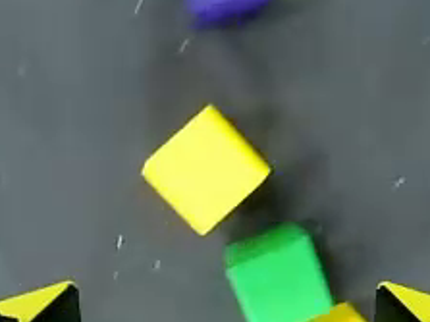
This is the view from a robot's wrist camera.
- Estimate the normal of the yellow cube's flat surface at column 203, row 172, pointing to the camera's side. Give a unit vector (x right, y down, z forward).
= (0.02, 0.02, -1.00)
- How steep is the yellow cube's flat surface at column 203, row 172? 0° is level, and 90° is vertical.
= 1°
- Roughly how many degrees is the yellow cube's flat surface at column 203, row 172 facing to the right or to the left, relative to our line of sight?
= 0°
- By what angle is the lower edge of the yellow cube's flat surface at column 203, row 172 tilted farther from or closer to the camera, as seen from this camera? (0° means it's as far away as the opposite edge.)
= 3° farther from the camera
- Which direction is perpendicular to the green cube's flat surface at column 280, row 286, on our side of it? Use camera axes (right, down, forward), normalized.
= (-0.02, 0.03, -1.00)
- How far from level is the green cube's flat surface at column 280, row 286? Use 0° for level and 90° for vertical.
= 2°
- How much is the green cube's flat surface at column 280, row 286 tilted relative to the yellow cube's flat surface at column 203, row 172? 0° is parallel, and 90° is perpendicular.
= 2°
